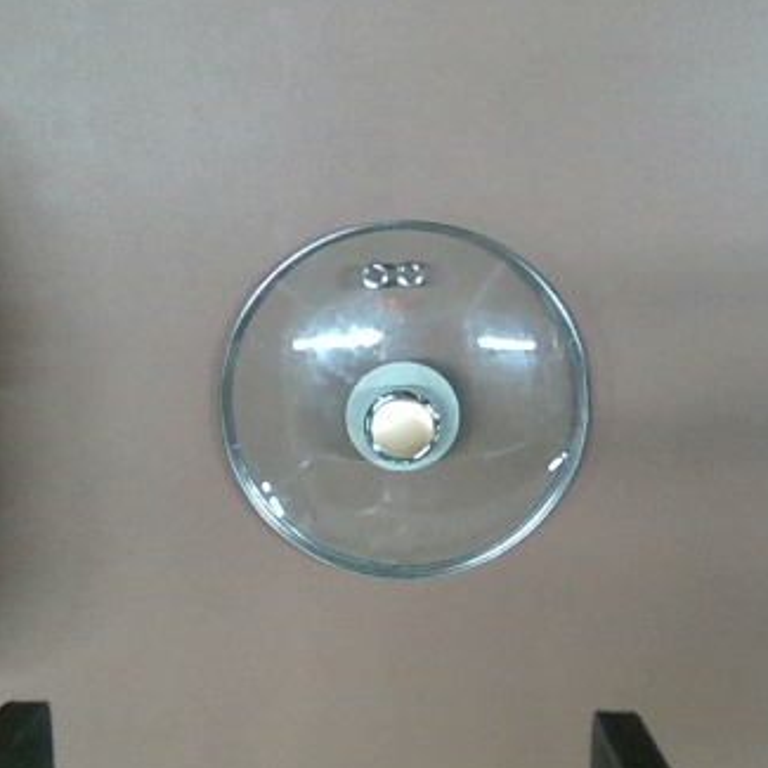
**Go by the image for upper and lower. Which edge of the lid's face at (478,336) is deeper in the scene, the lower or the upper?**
the lower edge

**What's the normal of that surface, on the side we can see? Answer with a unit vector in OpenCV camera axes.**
x=-0.02, y=0.21, z=-0.98

